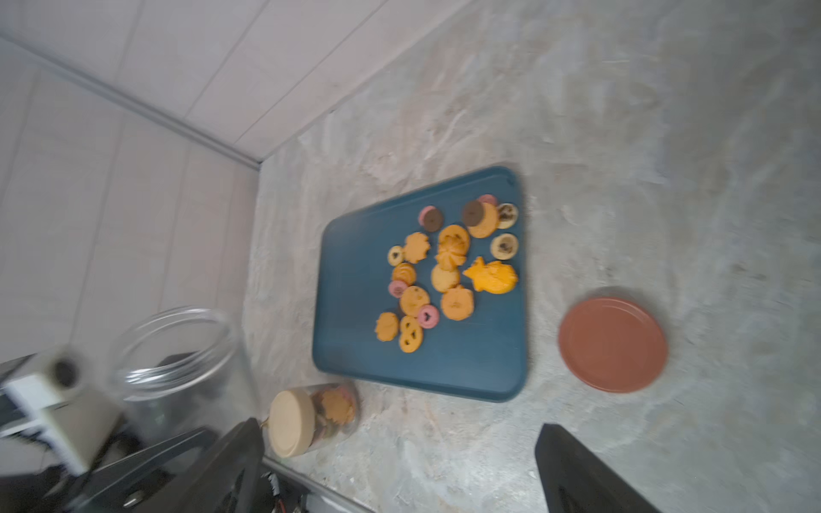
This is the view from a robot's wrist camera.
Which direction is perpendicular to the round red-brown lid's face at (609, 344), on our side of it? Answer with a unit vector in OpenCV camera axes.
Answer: (-0.57, -0.20, -0.79)
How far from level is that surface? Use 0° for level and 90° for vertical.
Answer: 1°
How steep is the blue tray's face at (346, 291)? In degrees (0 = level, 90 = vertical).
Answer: 0°
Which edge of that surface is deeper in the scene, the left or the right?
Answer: left
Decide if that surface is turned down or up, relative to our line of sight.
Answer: up
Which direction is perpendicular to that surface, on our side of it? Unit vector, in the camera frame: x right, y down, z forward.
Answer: (-0.58, -0.20, -0.79)
